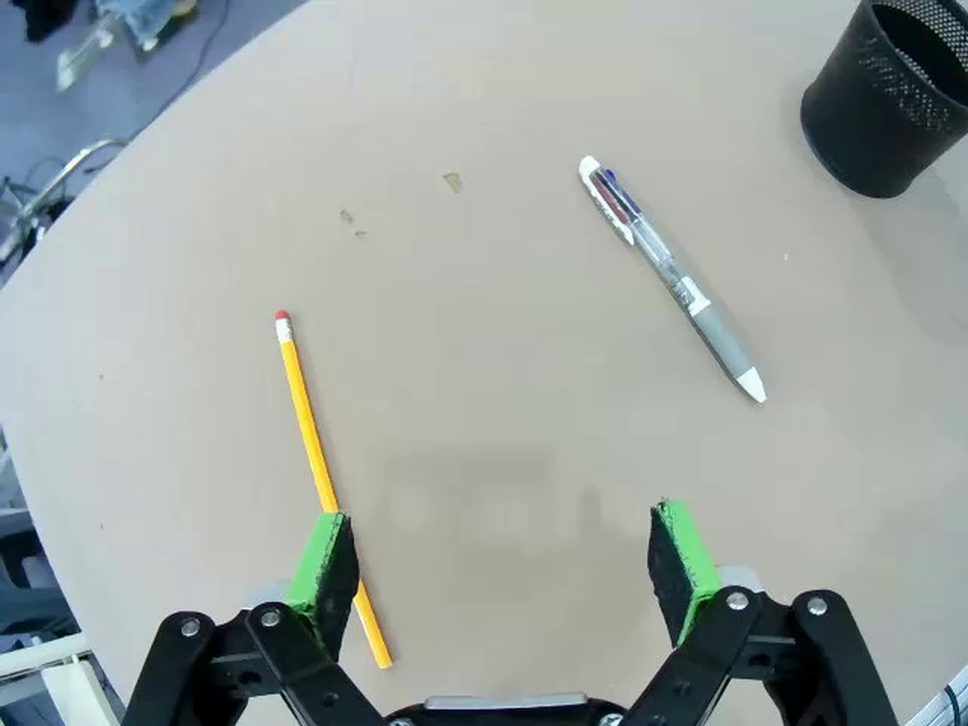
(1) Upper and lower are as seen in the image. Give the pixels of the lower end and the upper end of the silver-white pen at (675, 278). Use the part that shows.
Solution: (764, 402) and (578, 161)
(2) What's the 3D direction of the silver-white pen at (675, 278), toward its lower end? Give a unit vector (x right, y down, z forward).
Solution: [0.55, 0.81, -0.21]
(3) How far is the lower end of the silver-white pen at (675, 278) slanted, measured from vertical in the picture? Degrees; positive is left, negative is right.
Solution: -38
